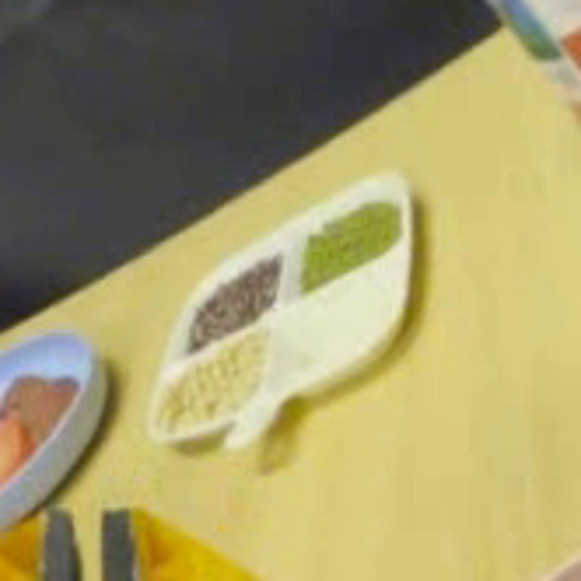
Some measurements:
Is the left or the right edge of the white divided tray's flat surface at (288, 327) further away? Left.
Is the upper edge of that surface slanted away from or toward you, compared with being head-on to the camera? Away.
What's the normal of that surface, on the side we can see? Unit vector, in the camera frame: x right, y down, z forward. (-0.63, -0.63, -0.46)
